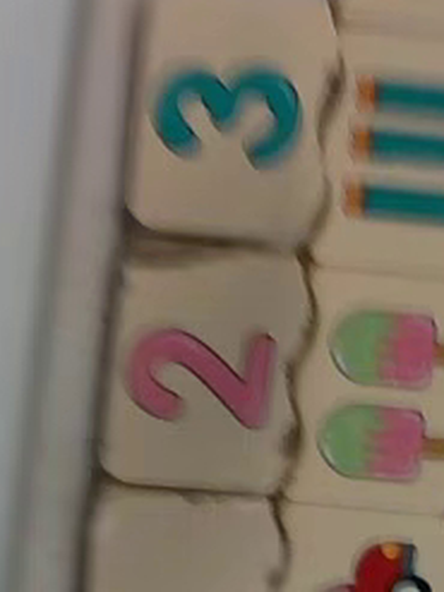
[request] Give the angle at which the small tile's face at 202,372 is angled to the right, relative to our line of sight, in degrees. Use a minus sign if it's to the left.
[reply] 6
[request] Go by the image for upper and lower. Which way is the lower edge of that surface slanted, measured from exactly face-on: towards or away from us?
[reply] away
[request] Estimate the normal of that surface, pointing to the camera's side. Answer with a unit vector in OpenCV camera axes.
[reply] x=0.12, y=0.28, z=-0.95
